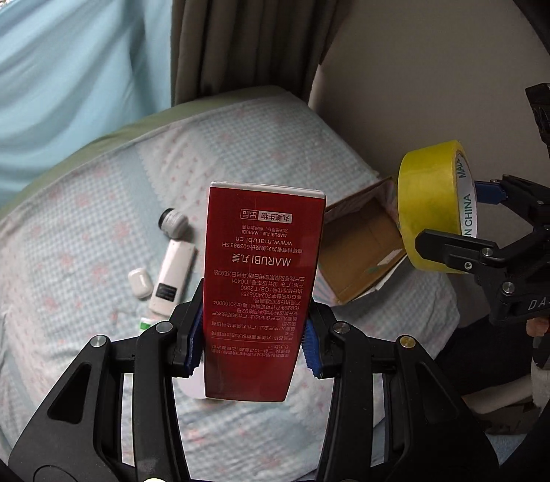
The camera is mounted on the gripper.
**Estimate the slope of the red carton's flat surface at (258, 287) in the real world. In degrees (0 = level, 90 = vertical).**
31 degrees.

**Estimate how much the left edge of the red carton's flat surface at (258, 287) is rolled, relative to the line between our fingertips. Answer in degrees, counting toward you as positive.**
0

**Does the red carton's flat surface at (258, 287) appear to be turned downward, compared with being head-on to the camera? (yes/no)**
Yes.

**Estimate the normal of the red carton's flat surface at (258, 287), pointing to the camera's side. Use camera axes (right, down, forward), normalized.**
x=0.10, y=0.15, z=-0.98

